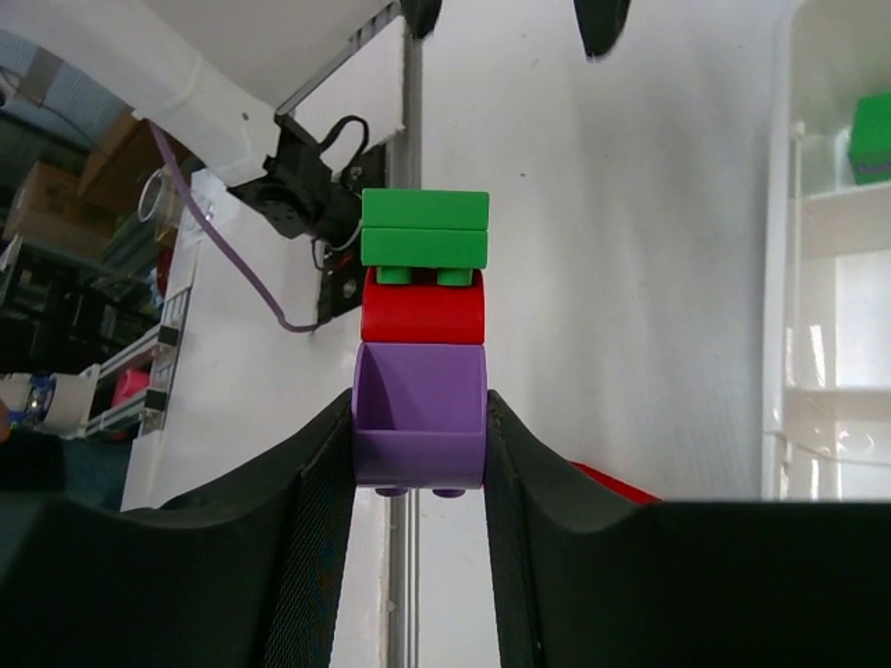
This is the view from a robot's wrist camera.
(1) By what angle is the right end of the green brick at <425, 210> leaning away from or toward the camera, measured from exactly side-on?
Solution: toward by 2°
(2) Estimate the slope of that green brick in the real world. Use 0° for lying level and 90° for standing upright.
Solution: 43°
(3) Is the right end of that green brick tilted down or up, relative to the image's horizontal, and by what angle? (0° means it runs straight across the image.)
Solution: down by 3°
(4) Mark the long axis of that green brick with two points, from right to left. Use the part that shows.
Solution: <488, 213> and <362, 206>
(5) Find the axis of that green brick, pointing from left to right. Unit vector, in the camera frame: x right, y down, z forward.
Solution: [1.00, 0.05, 0.00]
